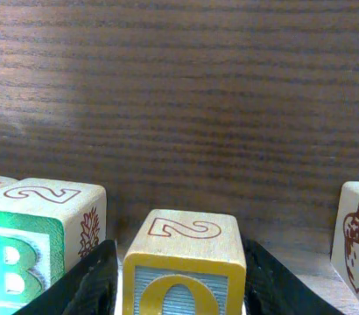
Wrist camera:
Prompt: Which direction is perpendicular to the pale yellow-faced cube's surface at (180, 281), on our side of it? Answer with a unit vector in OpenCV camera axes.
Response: [-0.08, 0.15, -0.99]

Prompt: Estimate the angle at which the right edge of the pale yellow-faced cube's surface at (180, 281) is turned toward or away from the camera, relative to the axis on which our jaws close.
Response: toward by 5 degrees

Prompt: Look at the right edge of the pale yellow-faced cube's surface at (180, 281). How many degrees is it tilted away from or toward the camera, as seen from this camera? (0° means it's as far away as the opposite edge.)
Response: toward by 5 degrees

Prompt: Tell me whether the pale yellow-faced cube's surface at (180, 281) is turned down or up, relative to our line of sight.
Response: down

